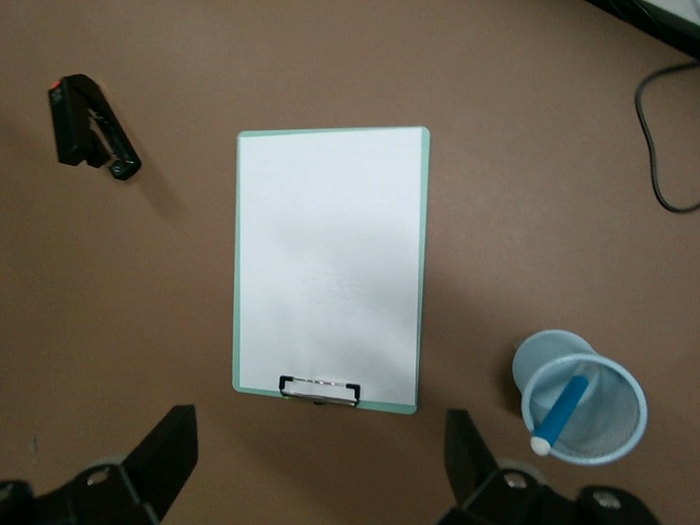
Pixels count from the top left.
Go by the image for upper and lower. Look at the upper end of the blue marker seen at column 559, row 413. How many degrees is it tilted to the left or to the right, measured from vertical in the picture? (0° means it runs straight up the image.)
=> right by 33°
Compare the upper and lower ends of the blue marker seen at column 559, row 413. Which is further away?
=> upper
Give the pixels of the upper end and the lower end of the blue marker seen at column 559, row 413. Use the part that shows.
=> column 584, row 375 and column 535, row 452
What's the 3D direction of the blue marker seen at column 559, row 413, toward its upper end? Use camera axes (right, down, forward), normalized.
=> x=0.69, y=-0.36, z=0.63
